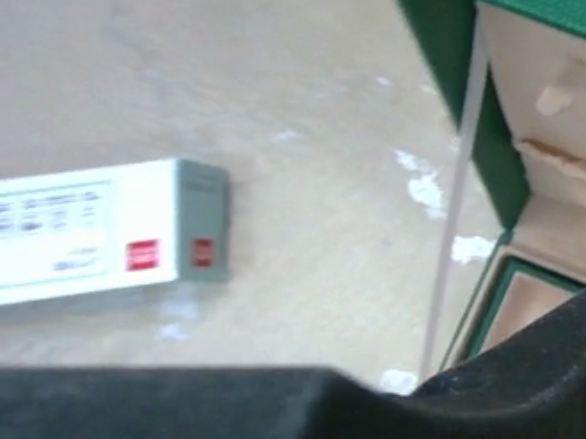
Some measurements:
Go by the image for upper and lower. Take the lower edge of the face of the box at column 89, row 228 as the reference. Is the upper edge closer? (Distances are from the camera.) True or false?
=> false
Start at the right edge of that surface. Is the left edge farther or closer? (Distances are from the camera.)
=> farther
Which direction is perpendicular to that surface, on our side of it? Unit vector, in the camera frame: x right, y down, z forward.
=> x=-0.46, y=-0.12, z=-0.88
